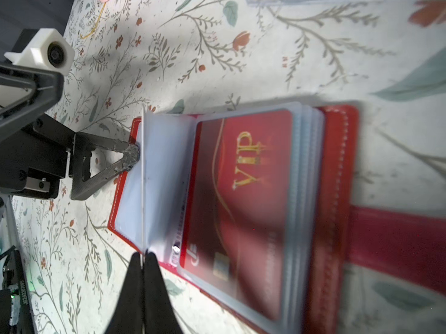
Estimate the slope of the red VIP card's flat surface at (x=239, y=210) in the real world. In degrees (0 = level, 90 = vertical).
2°.
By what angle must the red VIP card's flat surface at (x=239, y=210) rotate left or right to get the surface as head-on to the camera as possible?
Turn it 25° right.
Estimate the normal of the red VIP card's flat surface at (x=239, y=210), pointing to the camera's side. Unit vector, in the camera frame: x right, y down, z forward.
x=-0.47, y=-0.16, z=-0.87
